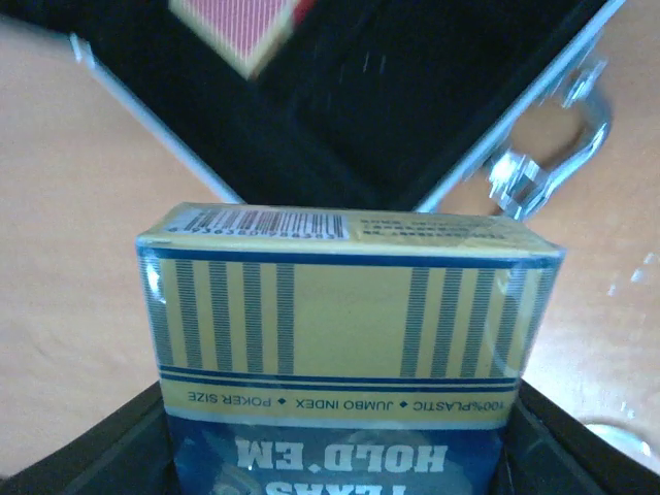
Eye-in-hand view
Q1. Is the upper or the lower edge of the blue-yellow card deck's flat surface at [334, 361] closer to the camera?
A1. Upper.

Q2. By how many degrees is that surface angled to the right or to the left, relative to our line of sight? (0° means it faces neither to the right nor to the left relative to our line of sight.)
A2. 2 deg right.

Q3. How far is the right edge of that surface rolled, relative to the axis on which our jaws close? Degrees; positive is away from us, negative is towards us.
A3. 2

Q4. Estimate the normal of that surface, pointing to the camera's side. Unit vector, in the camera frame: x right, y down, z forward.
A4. x=0.02, y=0.32, z=-0.95

